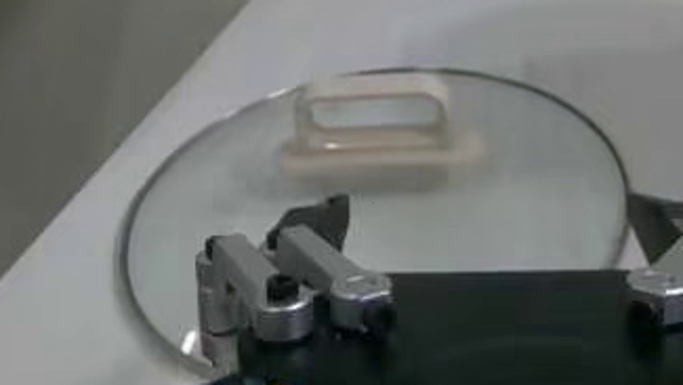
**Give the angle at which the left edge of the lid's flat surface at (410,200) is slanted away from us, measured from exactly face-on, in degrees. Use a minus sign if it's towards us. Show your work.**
Normal (right, down, forward): x=-0.11, y=-0.80, z=-0.59
Result: 5

